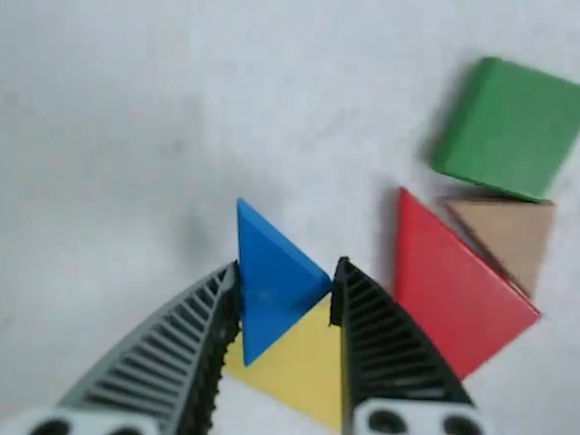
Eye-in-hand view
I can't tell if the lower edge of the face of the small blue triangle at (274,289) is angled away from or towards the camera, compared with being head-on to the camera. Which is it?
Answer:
Away.
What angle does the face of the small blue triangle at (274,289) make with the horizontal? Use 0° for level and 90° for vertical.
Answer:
4 degrees.
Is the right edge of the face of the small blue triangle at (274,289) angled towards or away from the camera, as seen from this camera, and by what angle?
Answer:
Towards by 5 degrees.
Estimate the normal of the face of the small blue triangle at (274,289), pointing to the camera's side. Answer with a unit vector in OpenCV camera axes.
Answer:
(-0.04, 0.37, -0.93)
